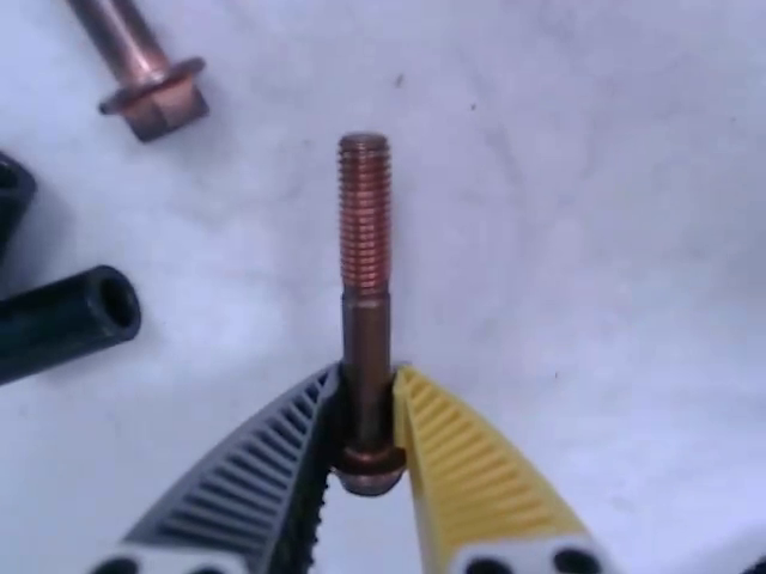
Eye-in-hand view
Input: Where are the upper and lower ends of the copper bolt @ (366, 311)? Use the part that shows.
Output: (365, 133) and (368, 495)
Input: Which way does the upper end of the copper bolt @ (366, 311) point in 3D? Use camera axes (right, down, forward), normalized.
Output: [0.00, -0.95, -0.31]
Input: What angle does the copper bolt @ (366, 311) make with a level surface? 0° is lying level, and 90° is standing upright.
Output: 10 degrees.
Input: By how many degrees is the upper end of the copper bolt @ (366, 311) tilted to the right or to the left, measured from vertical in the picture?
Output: 0 degrees.
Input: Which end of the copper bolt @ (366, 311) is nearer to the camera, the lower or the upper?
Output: The upper end.
